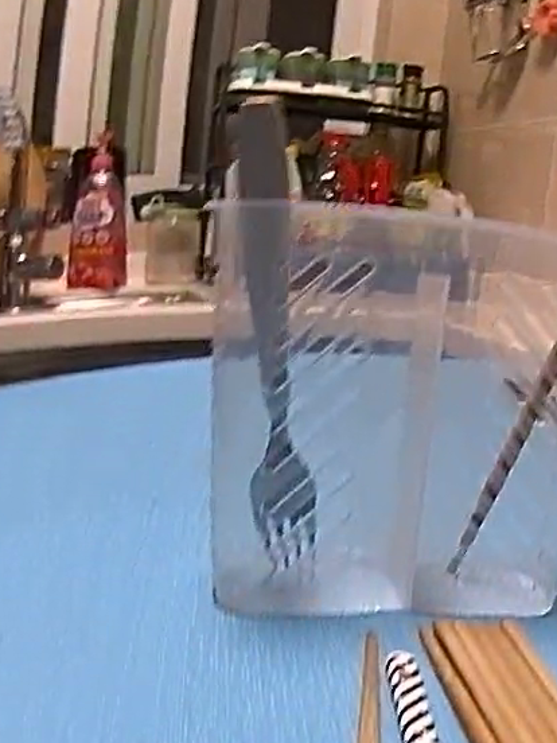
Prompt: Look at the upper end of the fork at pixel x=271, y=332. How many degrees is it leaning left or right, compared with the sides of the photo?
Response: left by 3°

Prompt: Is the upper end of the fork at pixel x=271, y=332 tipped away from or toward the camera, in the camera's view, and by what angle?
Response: toward by 10°

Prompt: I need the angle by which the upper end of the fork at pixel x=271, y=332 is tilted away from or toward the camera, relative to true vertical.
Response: toward by 2°

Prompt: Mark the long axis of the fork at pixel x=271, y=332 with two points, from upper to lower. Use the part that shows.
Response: x=261, y=101 and x=288, y=568

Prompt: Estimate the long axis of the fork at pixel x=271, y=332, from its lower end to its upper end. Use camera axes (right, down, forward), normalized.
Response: x=-0.07, y=-0.98, z=-0.20

